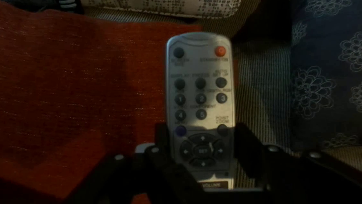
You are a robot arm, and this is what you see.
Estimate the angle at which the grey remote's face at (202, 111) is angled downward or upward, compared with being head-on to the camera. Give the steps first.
Normal (right, down, forward): x=0.11, y=-0.05, z=-0.99
Result: 0 deg.

